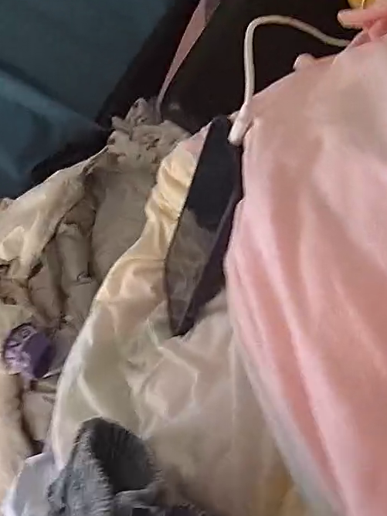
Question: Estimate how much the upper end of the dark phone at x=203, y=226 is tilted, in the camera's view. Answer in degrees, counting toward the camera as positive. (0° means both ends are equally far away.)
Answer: 29

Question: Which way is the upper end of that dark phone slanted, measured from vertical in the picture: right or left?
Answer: Right

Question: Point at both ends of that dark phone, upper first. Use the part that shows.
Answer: x=229, y=118 and x=177, y=335

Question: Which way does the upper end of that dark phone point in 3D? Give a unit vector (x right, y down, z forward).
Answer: x=0.20, y=-0.83, z=-0.52

